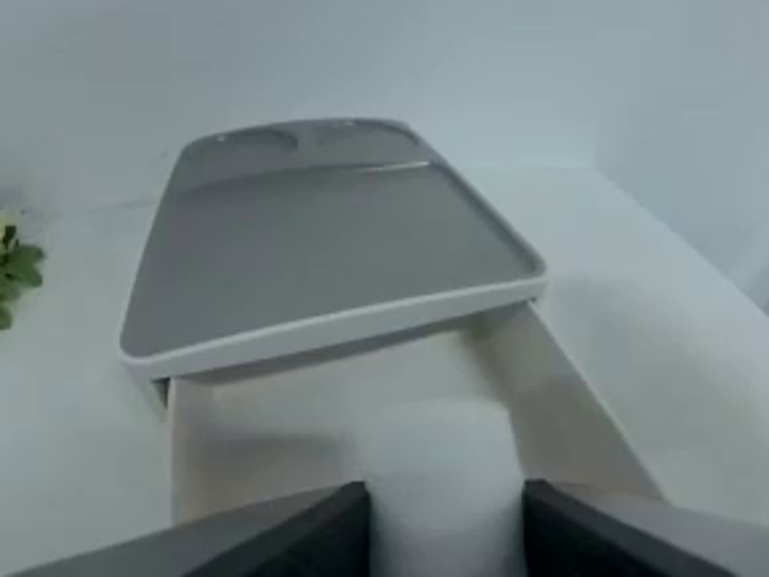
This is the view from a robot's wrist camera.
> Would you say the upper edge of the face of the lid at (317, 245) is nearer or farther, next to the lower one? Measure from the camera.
farther
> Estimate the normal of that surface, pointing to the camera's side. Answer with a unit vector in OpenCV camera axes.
(0.01, -0.75, -0.66)
